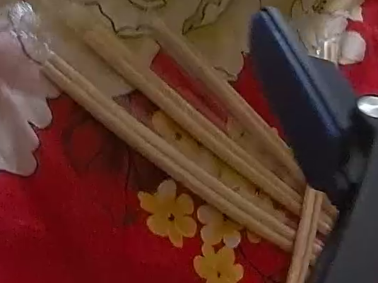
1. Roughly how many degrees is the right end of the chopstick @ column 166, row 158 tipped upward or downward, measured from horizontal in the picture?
down by 36 degrees
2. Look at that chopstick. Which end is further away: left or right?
right
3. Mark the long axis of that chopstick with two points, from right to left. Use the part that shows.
column 295, row 242 and column 44, row 59
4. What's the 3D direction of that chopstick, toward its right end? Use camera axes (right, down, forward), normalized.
[0.72, 0.58, 0.38]
